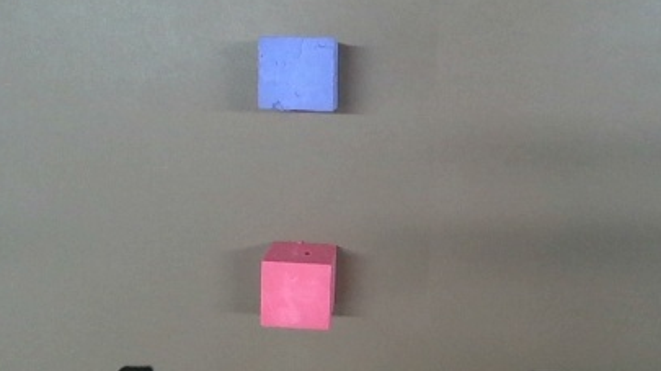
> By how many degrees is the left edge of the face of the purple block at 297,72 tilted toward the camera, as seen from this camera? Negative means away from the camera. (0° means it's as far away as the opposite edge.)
-7
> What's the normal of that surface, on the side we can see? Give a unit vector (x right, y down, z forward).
[-0.06, 0.19, -0.98]
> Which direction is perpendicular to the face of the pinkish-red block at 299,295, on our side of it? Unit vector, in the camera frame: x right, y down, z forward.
[-0.10, 0.18, -0.98]
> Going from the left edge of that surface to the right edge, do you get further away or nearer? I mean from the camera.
Nearer
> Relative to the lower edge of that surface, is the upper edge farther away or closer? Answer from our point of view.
Closer
